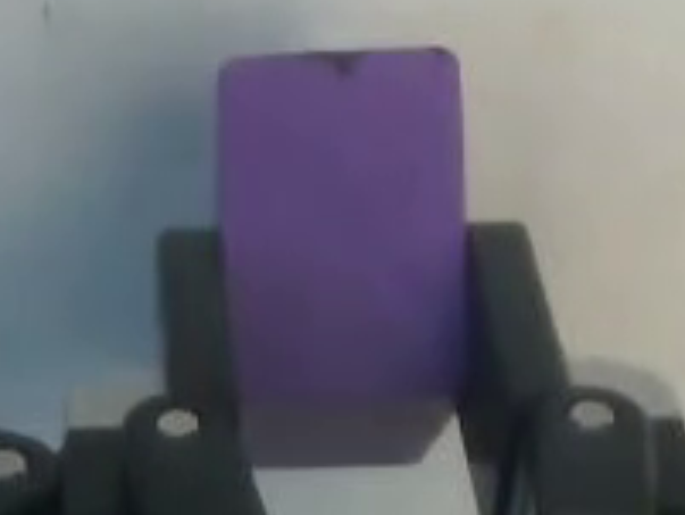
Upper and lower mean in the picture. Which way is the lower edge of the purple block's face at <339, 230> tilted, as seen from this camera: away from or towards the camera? towards
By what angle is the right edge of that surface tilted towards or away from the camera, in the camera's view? 1° away
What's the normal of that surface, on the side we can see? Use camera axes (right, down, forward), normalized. x=0.01, y=-0.21, z=-0.98
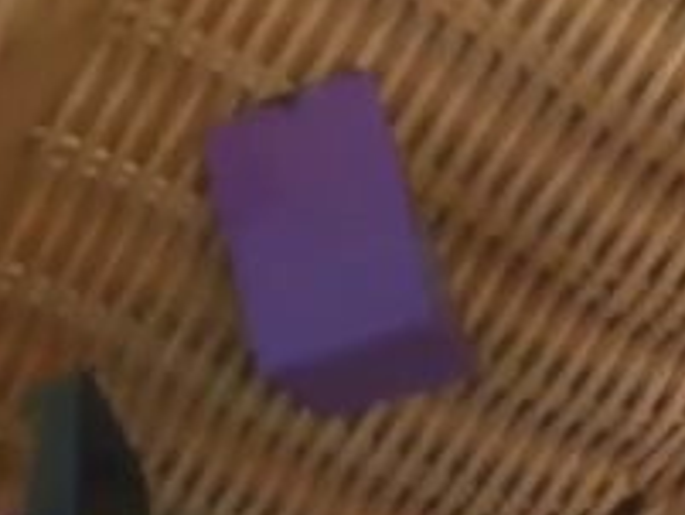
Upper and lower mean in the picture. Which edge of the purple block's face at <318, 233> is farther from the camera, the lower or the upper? upper
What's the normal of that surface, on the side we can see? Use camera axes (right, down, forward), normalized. x=-0.29, y=-0.24, z=-0.93
